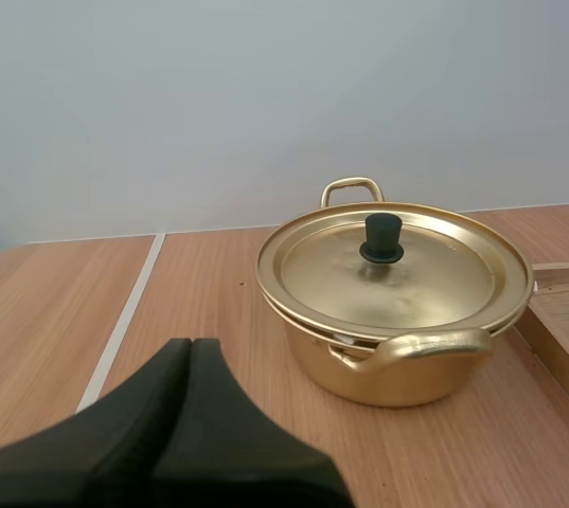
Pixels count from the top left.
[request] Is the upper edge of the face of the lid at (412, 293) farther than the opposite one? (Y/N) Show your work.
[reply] Normal (right, down, forward): (-0.05, -0.87, -0.49)
Result: Y
